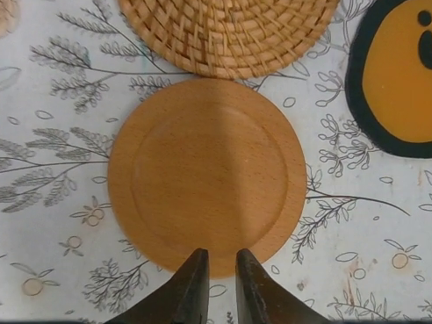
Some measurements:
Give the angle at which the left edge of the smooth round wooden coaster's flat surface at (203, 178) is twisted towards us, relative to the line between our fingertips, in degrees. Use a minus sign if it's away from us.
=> 7
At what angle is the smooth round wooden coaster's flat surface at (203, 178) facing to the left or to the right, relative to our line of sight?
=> right by 3 degrees
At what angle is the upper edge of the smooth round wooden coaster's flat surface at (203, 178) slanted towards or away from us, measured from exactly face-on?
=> 0 degrees
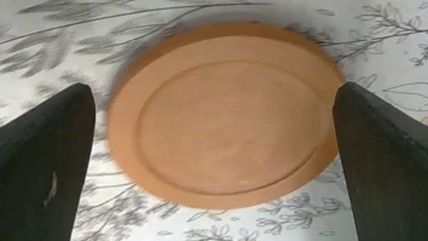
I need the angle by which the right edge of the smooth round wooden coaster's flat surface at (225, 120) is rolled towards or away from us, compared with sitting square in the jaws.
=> away by 6 degrees
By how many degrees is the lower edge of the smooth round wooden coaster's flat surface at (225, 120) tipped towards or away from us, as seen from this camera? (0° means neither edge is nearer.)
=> away by 44 degrees
